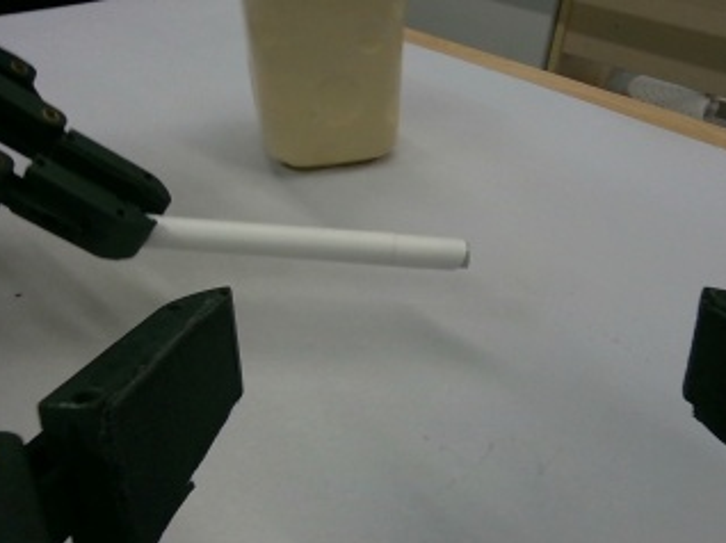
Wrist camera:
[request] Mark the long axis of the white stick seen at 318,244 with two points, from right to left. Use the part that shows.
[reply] 469,256 and 147,230
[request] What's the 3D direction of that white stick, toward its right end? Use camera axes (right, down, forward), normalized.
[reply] (0.99, 0.08, -0.06)
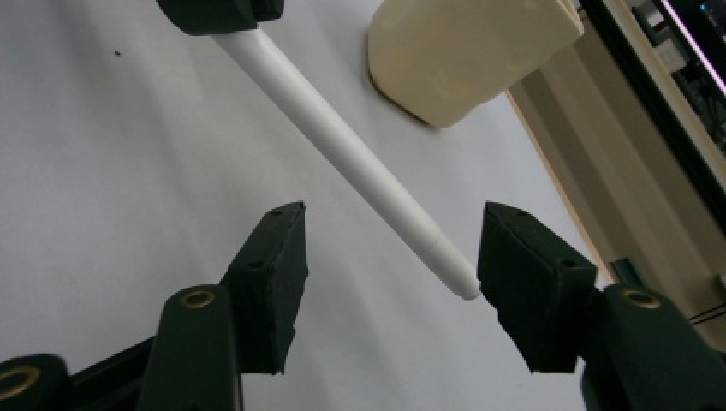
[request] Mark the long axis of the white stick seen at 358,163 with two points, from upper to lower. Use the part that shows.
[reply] 229,21 and 477,294
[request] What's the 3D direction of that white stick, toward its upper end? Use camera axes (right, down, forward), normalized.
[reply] (-0.66, -0.71, -0.25)
